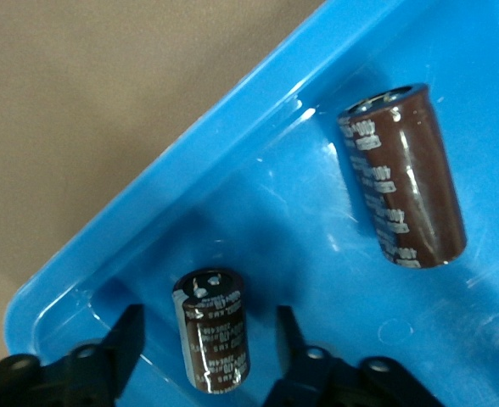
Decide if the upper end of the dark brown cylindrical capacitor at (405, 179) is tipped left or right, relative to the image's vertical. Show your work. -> Ends: upper (381, 93); lower (430, 267)
Result: left
